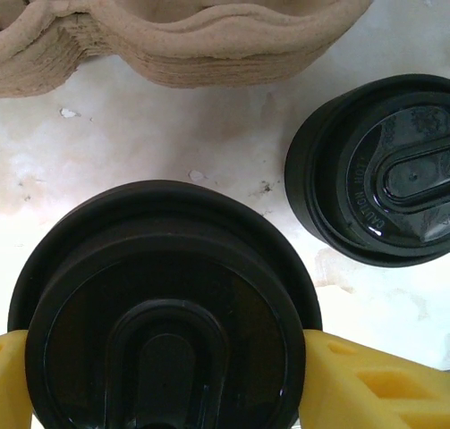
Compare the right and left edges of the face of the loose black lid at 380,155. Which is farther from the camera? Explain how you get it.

Normal (right, down, forward): (0.15, 0.14, -0.98)
Result: the right edge

